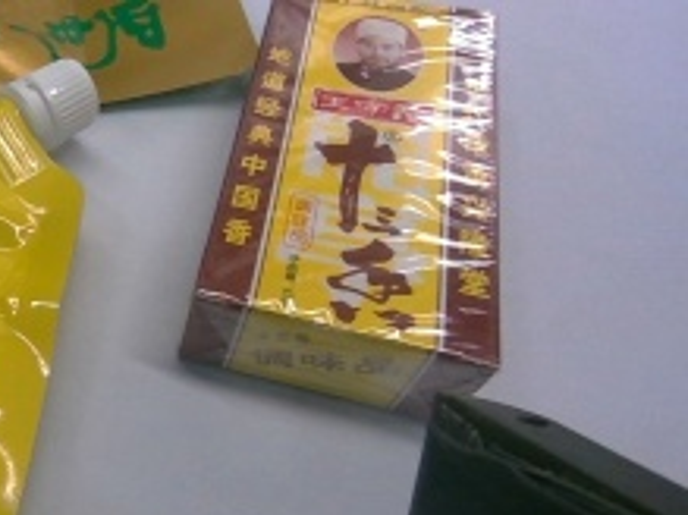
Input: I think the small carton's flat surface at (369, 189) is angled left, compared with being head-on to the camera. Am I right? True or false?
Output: false
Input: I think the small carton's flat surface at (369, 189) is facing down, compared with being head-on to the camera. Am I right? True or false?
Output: false
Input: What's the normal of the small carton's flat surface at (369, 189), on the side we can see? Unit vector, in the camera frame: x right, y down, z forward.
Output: [0.31, -0.64, -0.70]
